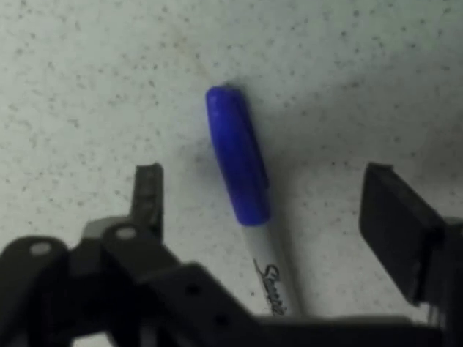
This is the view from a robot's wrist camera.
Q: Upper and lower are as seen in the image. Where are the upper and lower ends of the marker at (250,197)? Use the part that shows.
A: (218,85) and (285,318)
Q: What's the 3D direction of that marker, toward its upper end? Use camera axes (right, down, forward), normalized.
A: [-0.24, -0.83, -0.51]
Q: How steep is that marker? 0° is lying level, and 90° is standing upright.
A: 2 degrees
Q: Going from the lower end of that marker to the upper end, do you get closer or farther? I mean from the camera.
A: closer
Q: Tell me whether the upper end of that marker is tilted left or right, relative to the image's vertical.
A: left
